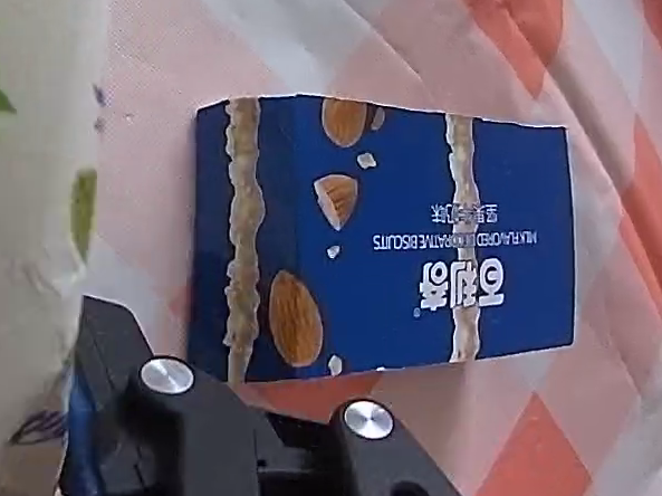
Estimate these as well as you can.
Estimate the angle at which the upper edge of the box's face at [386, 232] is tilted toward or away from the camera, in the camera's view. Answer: away from the camera by 7 degrees
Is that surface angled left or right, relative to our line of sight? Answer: right
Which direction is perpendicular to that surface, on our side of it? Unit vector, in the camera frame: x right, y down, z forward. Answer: (0.53, -0.08, -0.84)
